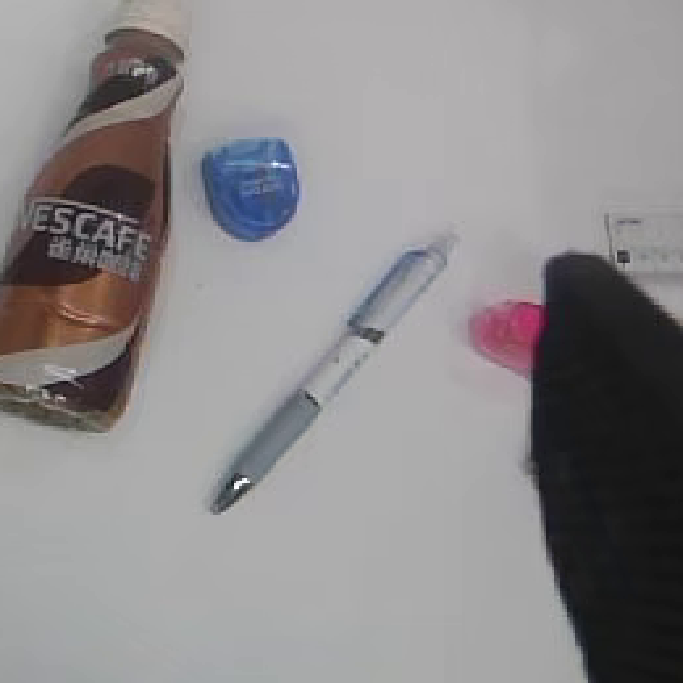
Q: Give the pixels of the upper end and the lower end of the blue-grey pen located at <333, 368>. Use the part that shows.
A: <447, 229> and <215, 514>
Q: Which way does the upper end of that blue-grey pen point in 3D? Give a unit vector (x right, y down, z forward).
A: (0.62, -0.72, 0.30)
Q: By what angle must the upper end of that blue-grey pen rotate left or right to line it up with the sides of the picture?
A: turn it left by 39 degrees
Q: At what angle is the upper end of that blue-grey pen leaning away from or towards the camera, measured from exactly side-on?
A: away by 17 degrees
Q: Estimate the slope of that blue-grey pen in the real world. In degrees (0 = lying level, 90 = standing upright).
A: 0 degrees
